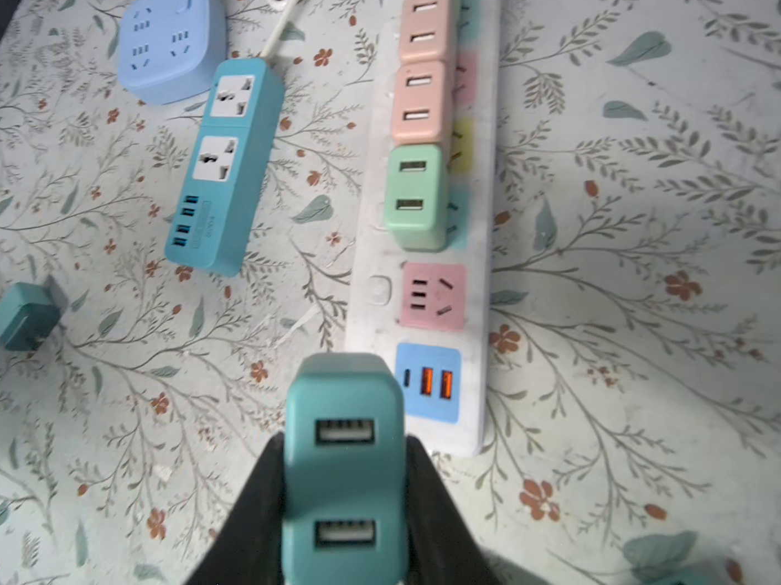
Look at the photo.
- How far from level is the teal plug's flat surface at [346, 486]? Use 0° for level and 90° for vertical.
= 23 degrees
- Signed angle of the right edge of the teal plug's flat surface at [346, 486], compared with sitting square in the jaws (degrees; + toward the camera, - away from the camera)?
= -2
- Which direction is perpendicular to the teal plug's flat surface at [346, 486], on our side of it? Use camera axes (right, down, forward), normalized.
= [0.16, -0.03, -0.99]
